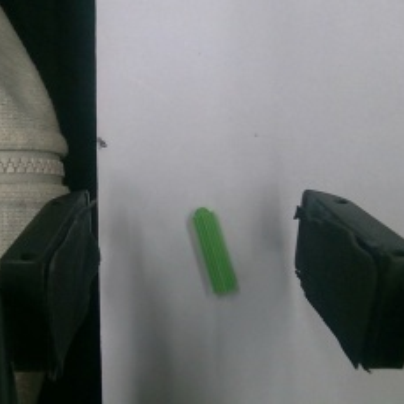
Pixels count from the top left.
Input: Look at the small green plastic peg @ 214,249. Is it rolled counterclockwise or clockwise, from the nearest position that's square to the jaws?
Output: counterclockwise
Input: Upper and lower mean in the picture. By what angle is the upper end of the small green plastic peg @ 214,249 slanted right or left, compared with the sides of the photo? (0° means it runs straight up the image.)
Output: left by 17°
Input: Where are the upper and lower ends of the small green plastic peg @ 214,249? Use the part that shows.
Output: 201,208 and 227,293
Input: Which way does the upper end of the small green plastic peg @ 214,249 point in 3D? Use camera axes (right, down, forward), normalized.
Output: x=-0.29, y=-0.96, z=-0.02
